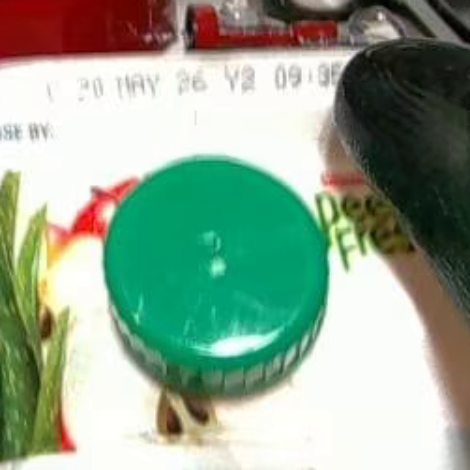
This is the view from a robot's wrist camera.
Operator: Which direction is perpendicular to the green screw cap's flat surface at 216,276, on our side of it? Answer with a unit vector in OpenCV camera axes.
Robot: [0.07, -0.40, -0.92]
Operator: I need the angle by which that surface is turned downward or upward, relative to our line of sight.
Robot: 21° up
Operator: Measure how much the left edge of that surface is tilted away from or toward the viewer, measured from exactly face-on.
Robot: 3° toward
